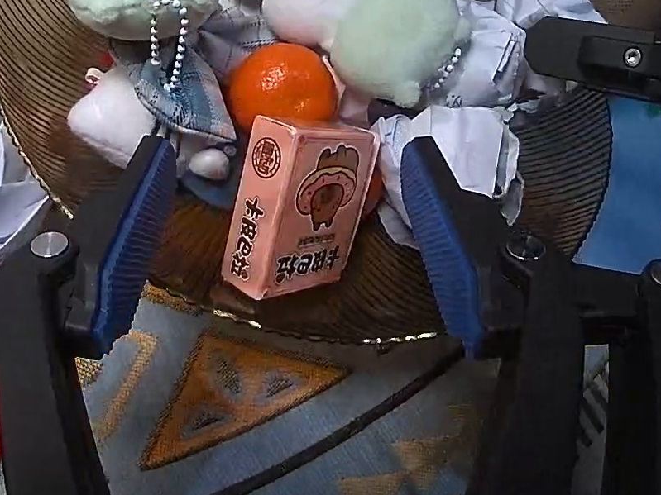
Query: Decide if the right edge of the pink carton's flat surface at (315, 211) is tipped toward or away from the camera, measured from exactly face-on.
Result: away from the camera
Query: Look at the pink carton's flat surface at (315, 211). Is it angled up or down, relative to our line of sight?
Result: down
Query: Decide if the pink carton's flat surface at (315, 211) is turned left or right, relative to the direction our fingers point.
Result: right
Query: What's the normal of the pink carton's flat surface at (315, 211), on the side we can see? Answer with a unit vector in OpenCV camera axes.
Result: x=0.73, y=0.33, z=-0.59
